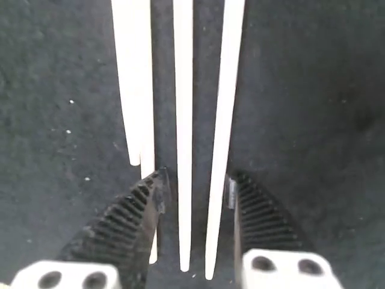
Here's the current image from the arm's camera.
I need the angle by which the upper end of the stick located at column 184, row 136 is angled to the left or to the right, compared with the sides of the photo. 0°
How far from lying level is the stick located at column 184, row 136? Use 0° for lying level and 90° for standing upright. 1°
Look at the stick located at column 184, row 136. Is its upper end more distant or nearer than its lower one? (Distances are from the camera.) Nearer
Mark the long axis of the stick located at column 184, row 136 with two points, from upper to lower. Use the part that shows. column 183, row 0 and column 185, row 271
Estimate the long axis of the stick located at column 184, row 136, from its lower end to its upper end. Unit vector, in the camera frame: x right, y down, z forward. [0.01, -0.88, -0.47]
